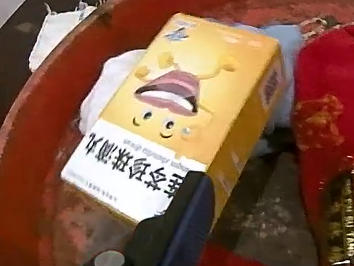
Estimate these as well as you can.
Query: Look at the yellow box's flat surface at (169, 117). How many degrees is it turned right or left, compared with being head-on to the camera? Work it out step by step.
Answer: Normal (right, down, forward): x=-0.29, y=-0.48, z=-0.83
Result: 21° left.
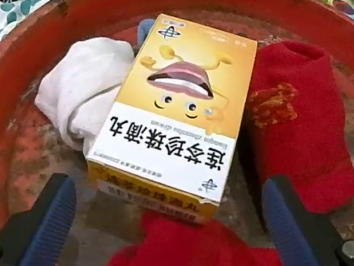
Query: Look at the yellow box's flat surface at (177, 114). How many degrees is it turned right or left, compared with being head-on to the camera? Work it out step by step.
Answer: Normal (right, down, forward): x=0.12, y=-0.49, z=-0.86
Result: 8° right.
